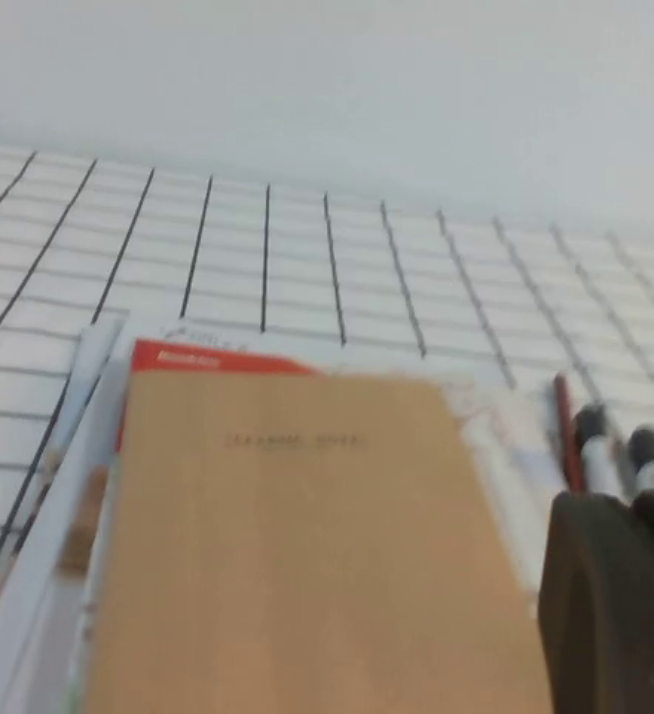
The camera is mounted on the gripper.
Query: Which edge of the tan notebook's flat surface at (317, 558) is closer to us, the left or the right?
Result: Left.
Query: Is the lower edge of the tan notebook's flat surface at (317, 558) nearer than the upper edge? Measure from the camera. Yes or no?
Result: Yes.
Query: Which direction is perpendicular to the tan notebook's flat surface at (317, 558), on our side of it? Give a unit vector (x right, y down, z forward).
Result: x=0.14, y=-0.86, z=-0.49
